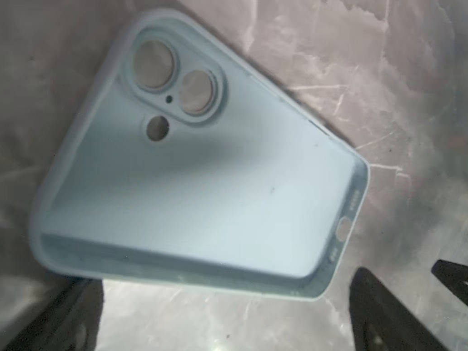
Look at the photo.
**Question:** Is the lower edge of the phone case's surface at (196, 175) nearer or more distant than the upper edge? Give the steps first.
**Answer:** Normal (right, down, forward): (0.59, 0.33, -0.74)
Result: more distant

